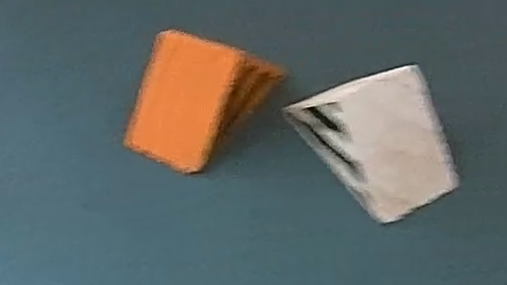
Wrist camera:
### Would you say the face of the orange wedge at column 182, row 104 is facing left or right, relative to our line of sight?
left

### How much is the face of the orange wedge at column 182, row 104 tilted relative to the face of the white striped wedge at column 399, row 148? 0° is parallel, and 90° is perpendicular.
41°

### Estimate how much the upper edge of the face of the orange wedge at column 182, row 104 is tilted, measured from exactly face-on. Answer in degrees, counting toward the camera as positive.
-6

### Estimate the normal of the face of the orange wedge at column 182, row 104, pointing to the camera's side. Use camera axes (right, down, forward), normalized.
(-0.41, -0.04, -0.91)

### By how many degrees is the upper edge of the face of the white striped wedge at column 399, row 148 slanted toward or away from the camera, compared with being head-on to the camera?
1° away from the camera

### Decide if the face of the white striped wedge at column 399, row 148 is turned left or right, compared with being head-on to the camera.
right

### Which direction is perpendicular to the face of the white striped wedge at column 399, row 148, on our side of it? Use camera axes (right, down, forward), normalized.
(0.28, -0.03, -0.96)

